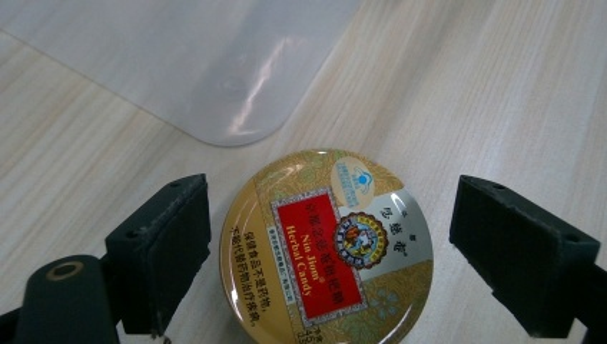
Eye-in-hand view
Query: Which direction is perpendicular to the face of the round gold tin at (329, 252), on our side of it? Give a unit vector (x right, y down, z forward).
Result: (0.04, -0.28, -0.96)
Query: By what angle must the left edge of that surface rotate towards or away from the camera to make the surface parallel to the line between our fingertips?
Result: Turn it away from the camera by 2 degrees
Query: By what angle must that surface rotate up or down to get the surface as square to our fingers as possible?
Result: Turn it down by 35 degrees
